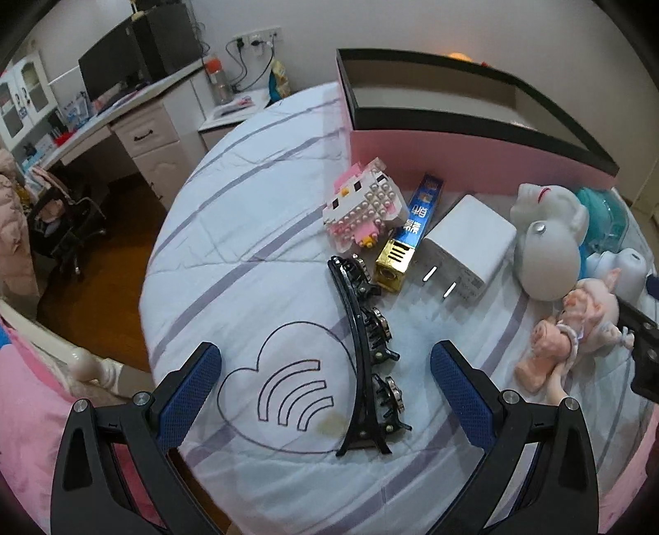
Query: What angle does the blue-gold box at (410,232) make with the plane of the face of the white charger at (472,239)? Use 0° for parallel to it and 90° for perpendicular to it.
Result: 1 degree
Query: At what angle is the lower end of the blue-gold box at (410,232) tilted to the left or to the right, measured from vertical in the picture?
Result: To the left by 27 degrees
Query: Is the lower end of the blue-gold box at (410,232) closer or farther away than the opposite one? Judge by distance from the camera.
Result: Closer
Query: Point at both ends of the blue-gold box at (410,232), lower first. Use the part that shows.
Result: (382,287) and (436,177)
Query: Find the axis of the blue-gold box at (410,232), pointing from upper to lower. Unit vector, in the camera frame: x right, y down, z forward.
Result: [-0.52, 0.75, -0.40]
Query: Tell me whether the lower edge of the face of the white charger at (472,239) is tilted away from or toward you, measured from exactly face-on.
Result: Toward me
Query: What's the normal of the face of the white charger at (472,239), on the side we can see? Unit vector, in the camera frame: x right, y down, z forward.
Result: [-0.09, -0.53, -0.85]
